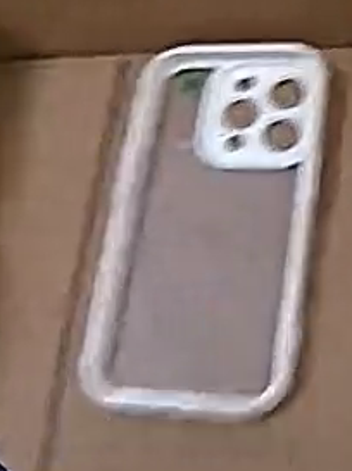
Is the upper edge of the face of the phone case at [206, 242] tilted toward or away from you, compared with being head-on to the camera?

away

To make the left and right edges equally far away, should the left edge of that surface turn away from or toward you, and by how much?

turn it 17 degrees toward me

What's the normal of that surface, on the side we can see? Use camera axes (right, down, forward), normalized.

x=-0.29, y=-0.46, z=-0.84

